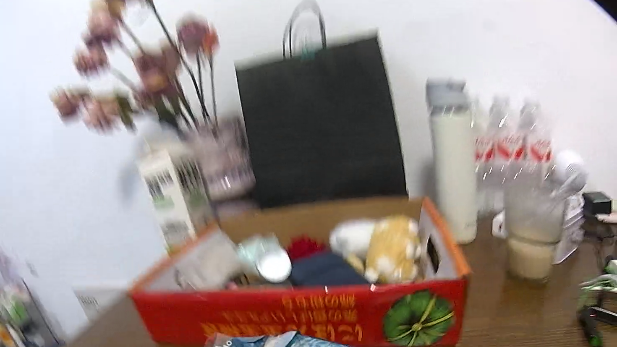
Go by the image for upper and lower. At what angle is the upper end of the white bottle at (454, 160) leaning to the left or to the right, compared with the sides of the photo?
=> 5 degrees to the left
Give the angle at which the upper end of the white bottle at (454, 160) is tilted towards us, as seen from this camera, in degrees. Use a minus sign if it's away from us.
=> 8
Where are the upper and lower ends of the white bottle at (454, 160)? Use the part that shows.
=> (443, 78) and (457, 243)
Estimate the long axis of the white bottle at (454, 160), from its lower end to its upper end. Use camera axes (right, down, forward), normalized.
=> x=-0.18, y=-0.98, z=-0.13
